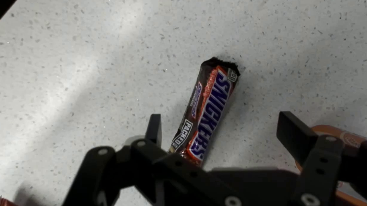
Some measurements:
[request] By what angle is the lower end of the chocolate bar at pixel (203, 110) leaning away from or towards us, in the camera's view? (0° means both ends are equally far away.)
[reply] 1° towards.
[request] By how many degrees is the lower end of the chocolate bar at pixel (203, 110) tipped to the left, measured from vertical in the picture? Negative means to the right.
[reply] 19
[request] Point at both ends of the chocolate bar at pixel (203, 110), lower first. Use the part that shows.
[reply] (186, 161) and (221, 59)
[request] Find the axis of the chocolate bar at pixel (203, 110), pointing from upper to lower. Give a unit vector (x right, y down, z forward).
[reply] [-0.32, 0.95, -0.02]
